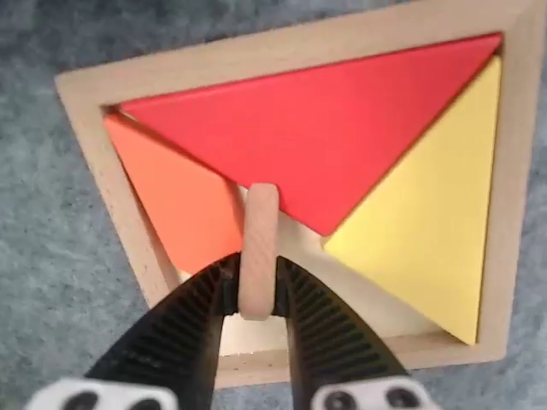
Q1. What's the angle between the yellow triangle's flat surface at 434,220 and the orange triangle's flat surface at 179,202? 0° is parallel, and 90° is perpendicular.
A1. 2°

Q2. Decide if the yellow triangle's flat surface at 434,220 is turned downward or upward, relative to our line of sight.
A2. down

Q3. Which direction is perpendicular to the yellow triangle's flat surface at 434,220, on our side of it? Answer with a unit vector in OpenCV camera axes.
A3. [0.03, 0.47, -0.88]

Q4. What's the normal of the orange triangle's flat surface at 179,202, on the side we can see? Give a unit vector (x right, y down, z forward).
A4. [0.04, 0.49, -0.87]

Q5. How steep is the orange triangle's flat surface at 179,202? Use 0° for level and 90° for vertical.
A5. 2°

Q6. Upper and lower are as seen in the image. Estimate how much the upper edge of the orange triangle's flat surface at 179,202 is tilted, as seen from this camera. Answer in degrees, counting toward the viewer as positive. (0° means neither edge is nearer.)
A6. 29

